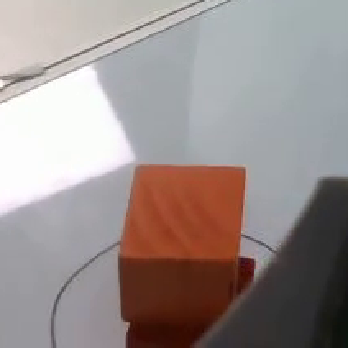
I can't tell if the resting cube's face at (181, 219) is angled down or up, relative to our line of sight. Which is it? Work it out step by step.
Normal (right, down, forward): [0.01, -0.64, -0.77]
Result: Up.
